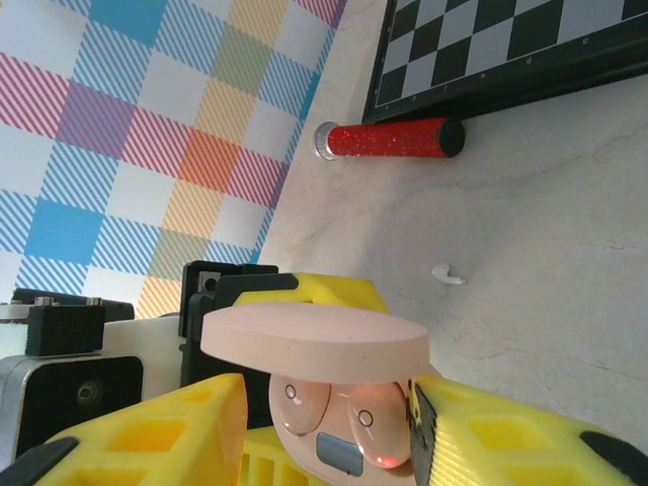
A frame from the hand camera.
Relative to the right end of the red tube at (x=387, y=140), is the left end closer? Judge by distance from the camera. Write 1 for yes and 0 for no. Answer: 0
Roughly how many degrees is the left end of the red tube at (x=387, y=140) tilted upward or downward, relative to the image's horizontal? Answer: down by 3°
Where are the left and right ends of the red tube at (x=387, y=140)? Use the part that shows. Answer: (x=314, y=144) and (x=465, y=136)
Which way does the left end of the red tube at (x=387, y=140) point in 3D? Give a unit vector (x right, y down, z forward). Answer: [-0.56, -0.17, 0.81]
